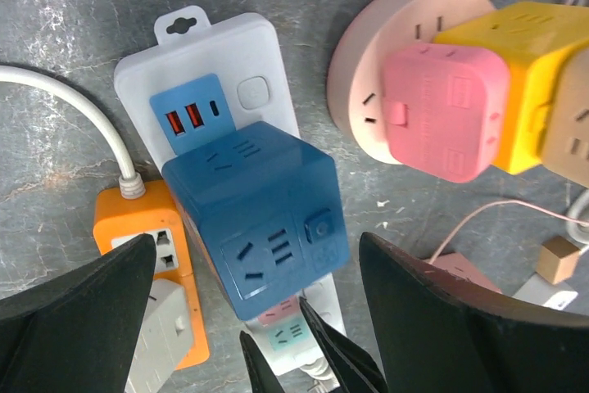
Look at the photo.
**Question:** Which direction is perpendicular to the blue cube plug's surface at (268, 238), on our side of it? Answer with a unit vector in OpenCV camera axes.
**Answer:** [0.47, 0.34, -0.82]

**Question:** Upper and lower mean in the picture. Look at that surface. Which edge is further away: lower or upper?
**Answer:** the lower edge

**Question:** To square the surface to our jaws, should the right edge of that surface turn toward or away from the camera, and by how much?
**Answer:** turn it 23° toward the camera

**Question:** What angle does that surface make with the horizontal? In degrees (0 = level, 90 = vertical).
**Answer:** 14°

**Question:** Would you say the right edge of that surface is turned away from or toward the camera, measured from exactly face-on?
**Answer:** away from the camera

